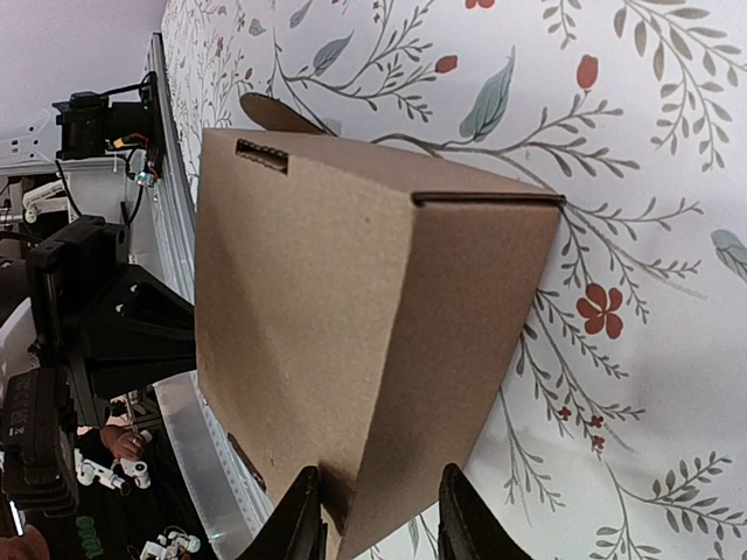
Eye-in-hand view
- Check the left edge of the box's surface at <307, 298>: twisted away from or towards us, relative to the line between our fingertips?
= away from us
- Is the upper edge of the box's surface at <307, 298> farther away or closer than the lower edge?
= closer
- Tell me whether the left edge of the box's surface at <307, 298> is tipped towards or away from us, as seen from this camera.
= away from us
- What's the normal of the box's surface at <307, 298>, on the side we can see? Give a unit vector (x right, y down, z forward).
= (-0.73, 0.14, -0.67)
